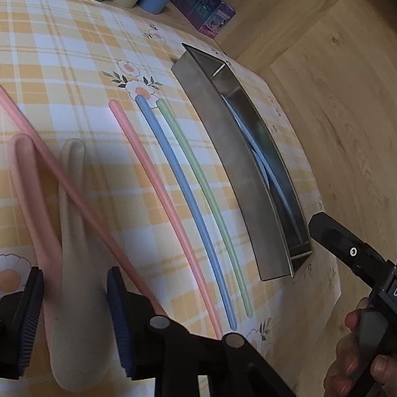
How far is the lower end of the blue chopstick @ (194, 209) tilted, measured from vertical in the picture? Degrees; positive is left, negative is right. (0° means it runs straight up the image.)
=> -22
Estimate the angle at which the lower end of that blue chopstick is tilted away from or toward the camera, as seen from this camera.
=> 3° toward
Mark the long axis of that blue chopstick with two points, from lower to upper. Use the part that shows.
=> (234, 330) and (137, 95)
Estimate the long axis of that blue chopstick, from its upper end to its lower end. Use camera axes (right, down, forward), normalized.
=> x=0.41, y=0.91, z=-0.07
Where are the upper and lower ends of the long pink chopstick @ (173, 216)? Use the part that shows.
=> (110, 100) and (220, 338)
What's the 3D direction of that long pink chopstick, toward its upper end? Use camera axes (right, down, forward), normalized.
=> x=-0.45, y=-0.89, z=0.01
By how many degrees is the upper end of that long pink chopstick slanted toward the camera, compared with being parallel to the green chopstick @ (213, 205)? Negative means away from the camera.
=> 3
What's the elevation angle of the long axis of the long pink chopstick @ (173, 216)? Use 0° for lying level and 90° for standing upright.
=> 1°
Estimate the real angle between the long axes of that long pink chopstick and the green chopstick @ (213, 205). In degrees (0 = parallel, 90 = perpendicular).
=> 4°
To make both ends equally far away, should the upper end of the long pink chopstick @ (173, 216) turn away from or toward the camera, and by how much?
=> turn it 1° away from the camera
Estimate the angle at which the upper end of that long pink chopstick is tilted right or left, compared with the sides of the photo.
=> 25° left
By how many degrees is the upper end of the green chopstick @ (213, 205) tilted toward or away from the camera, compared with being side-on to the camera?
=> 2° away
